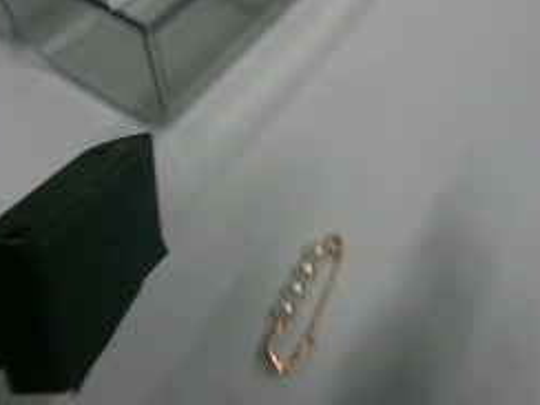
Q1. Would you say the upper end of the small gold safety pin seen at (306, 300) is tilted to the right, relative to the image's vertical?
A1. yes

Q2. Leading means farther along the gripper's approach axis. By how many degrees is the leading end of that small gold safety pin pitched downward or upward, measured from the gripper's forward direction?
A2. up by 35 degrees

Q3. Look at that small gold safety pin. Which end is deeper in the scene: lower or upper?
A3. upper

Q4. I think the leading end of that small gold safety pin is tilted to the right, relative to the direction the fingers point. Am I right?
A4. yes

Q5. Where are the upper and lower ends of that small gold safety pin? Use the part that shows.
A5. (336, 235) and (274, 372)

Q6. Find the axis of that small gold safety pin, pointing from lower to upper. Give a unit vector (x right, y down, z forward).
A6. [0.44, -0.79, 0.42]

